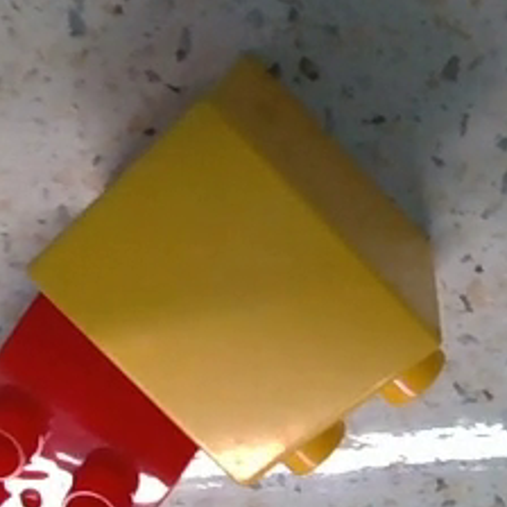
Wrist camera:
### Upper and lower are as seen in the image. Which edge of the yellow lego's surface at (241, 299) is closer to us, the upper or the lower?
Upper.

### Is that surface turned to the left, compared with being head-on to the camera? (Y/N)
Y

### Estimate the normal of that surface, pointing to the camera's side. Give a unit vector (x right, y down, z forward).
[-0.15, 0.35, -0.93]

